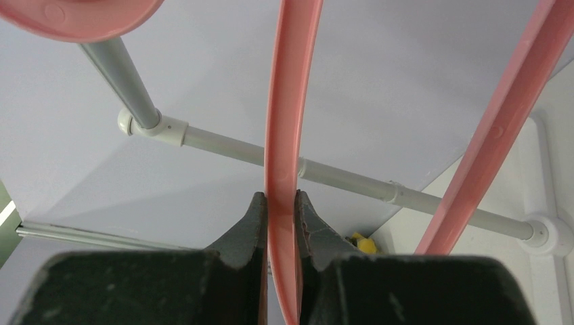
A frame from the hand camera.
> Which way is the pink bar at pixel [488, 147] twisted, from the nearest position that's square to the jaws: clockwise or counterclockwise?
CW
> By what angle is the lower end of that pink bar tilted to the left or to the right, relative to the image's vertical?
left by 28°
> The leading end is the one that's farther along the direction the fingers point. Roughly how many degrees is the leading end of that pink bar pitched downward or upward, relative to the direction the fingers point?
up by 59°
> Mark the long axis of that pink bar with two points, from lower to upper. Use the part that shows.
[429, 260] and [568, 0]
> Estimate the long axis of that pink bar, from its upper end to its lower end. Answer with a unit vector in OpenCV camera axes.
(-0.26, 0.91, 0.33)
